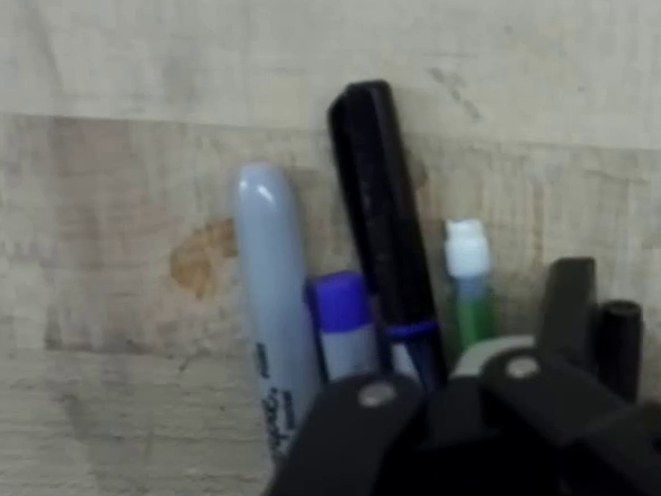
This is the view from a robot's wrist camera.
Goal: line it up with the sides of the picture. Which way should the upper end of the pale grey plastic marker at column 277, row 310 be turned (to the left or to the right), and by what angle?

turn it right by 7°

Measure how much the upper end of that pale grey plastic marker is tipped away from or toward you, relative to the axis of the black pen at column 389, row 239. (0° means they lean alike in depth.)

0°

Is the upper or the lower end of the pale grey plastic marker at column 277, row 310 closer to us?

upper

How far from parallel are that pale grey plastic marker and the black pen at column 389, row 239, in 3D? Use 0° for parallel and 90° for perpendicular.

8°

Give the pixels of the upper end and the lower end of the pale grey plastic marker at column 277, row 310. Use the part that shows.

column 259, row 164 and column 294, row 459

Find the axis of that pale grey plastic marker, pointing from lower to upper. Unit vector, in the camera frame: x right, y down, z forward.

x=-0.11, y=-0.98, z=-0.17

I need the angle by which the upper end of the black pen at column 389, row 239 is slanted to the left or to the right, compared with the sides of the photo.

left by 14°

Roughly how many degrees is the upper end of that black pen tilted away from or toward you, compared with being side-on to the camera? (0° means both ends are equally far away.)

toward by 11°

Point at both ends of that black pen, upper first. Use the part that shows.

column 351, row 84 and column 427, row 392

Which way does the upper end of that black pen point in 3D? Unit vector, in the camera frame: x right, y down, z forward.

x=-0.24, y=-0.95, z=-0.18

